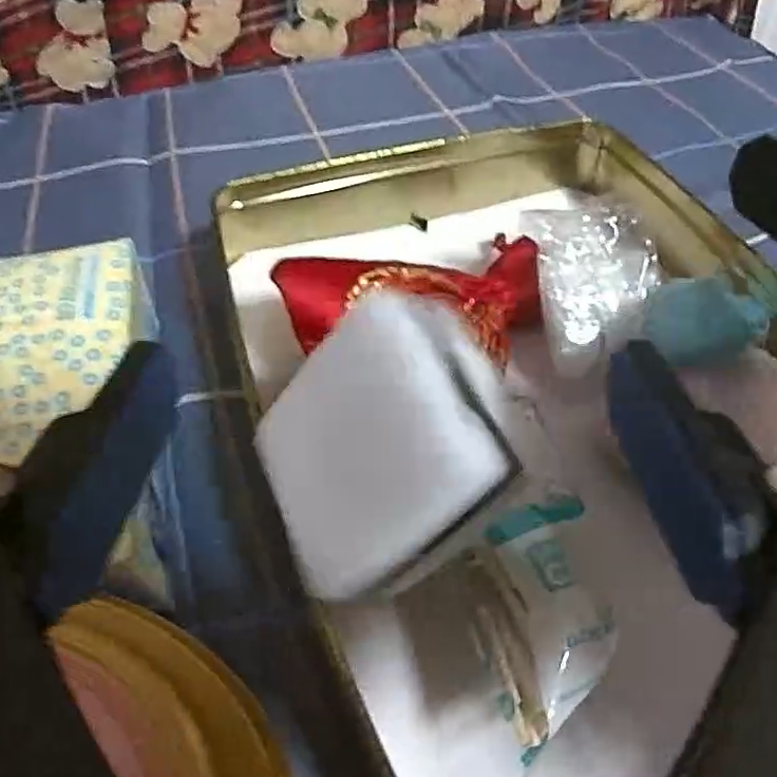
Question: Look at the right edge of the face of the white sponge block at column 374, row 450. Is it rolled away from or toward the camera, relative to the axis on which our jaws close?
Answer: Toward

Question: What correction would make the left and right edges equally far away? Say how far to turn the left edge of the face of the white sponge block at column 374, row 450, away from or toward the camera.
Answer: Turn it toward the camera by 28 deg

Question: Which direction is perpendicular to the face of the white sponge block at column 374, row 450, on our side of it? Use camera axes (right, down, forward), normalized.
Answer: x=-0.45, y=-0.18, z=-0.88

